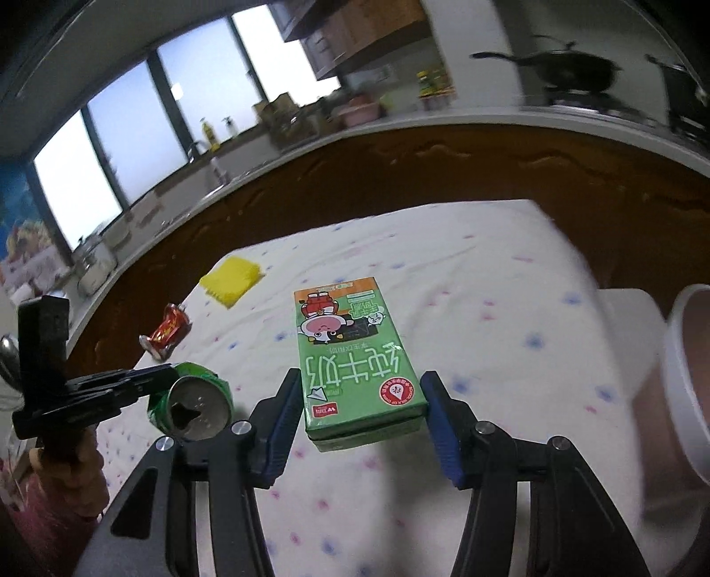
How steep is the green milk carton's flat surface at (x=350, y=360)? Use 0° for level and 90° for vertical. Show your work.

Normal (right, down, forward): x=-0.09, y=-0.77, z=-0.64
Up: x=-0.34, y=-0.75, z=-0.56
Result: 15°

